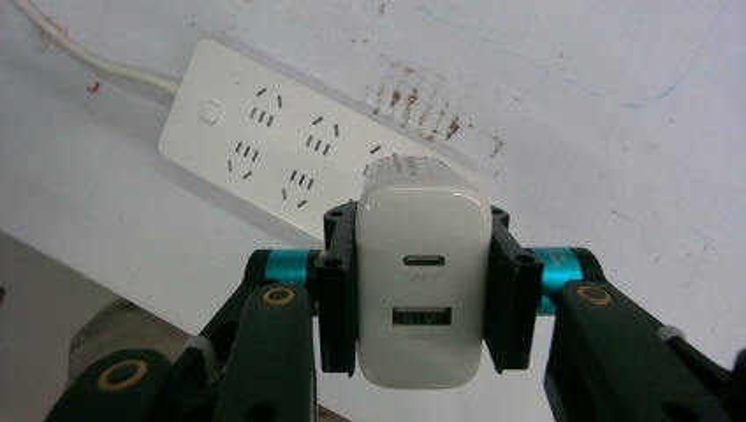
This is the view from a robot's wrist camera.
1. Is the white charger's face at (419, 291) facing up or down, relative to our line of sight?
down
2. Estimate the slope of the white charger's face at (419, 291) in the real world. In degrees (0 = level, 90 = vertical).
9°
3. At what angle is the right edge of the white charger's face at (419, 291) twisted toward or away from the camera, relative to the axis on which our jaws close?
toward the camera by 1°
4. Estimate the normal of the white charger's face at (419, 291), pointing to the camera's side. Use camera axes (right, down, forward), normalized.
x=-0.01, y=0.24, z=-0.97
